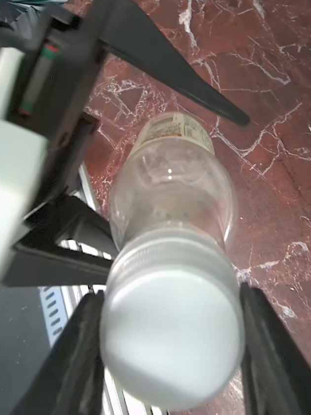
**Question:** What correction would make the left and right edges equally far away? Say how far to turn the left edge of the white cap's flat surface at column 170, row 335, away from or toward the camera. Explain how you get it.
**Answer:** Normal (right, down, forward): x=-0.06, y=0.23, z=-0.97
Result: turn it 1° toward the camera

